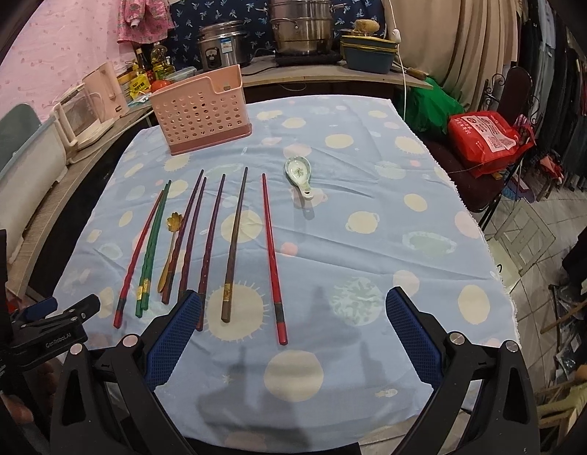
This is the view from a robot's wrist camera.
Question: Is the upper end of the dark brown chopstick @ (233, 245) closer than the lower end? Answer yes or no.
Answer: no

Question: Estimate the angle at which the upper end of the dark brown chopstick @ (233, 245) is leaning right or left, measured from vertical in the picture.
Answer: right by 8°

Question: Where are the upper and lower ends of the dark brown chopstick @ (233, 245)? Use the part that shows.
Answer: (246, 167) and (225, 323)

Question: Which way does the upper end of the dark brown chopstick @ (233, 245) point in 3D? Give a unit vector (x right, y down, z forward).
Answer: x=-0.05, y=-0.76, z=0.65

